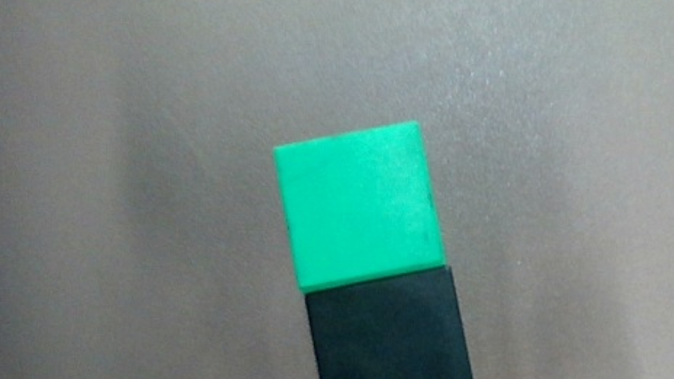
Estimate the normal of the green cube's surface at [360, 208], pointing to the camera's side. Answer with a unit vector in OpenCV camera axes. (-0.19, -0.31, -0.93)
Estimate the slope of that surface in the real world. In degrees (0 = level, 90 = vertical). 1 degree.
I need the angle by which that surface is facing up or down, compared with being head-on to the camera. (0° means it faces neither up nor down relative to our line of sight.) 17 degrees up.
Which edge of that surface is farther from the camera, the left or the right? The left edge.
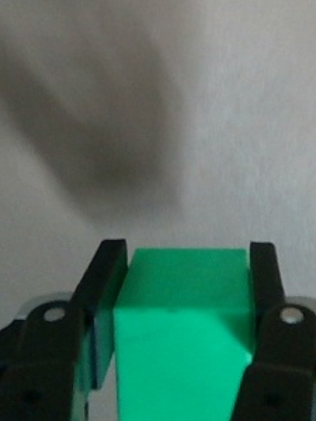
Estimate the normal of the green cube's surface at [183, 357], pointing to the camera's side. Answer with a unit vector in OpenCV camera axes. (-0.15, 0.34, -0.93)
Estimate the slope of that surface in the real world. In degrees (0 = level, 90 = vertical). 18 degrees.
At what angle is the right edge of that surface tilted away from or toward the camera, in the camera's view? 7 degrees toward the camera.
